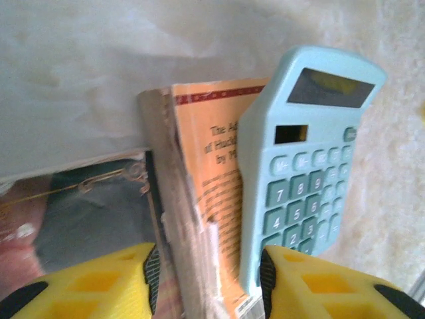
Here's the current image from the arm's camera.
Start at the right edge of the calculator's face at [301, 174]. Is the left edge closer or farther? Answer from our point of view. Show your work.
Normal (right, down, forward): (0.64, 0.19, -0.75)
Result: closer
